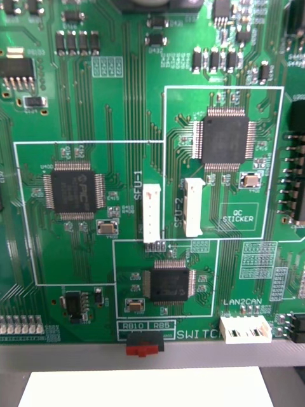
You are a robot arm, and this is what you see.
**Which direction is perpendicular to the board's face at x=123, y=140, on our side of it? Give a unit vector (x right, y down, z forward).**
(0.04, 0.30, -0.95)

